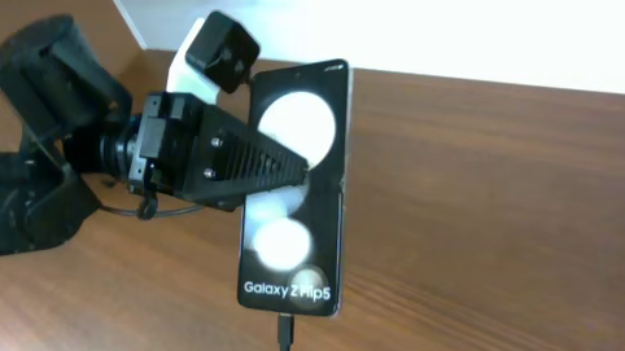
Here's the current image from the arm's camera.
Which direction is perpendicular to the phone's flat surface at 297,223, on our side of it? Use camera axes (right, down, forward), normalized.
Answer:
[-0.33, -0.20, -0.92]
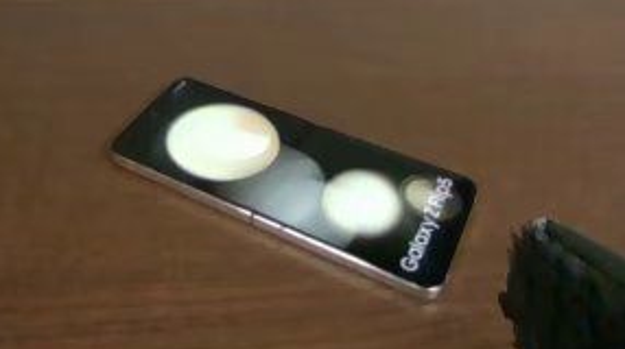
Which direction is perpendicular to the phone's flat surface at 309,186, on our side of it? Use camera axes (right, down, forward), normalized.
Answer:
[0.05, -0.71, -0.70]
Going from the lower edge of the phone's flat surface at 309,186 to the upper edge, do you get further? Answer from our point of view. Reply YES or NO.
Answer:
YES
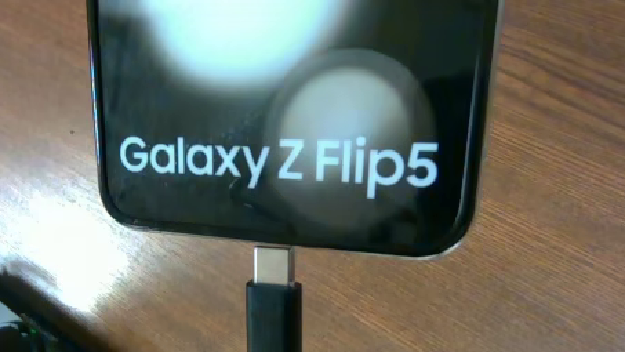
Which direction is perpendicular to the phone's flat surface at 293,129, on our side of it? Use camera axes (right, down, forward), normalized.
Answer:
[-0.23, 0.06, -0.97]
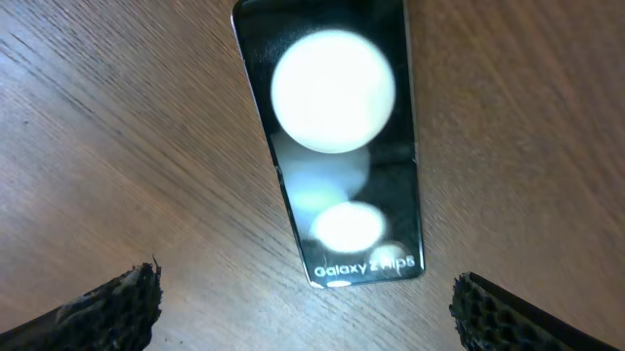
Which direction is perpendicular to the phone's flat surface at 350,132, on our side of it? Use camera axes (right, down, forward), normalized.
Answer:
[-0.08, 0.44, -0.89]
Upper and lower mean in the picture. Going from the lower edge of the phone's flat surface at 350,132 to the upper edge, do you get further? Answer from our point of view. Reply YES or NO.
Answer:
NO
